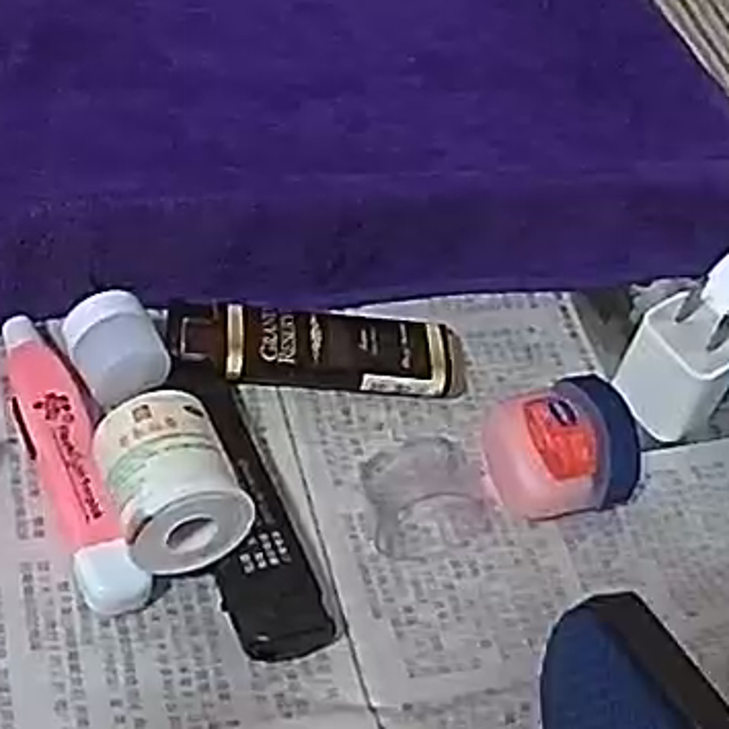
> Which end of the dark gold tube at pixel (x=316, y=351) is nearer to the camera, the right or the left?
The left end
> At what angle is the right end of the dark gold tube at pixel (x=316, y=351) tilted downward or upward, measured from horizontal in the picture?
Downward by 5°
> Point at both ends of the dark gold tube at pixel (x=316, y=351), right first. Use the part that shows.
(x=467, y=364) and (x=165, y=337)
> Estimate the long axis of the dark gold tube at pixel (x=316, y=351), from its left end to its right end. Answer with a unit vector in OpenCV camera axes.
(0.97, 0.09, 0.23)
